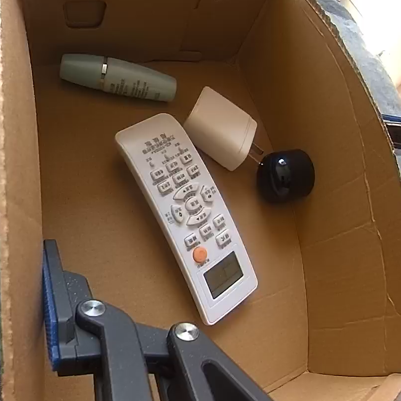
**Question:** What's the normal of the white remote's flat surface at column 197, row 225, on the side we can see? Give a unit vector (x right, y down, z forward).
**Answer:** x=0.51, y=-0.23, z=-0.83

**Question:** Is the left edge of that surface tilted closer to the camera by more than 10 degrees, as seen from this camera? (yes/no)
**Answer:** yes

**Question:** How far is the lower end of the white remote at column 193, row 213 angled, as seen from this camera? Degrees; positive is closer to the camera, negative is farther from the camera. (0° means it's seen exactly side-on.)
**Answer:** -4

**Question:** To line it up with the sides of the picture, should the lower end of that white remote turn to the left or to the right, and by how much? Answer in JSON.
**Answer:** {"turn": "left", "degrees": 24}

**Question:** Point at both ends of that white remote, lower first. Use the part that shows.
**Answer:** column 231, row 314 and column 143, row 116

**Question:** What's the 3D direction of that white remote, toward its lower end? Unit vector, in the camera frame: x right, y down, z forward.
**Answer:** x=0.45, y=0.89, z=0.04

